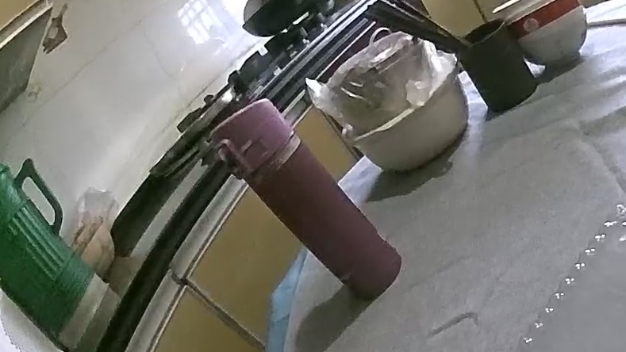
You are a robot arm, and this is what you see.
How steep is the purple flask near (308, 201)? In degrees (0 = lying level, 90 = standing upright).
89 degrees
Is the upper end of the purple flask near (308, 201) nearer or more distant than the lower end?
Nearer
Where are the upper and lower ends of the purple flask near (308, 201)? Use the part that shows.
(234, 110) and (388, 289)
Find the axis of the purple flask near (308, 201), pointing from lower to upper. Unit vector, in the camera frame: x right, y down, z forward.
(-0.63, -0.72, -0.29)
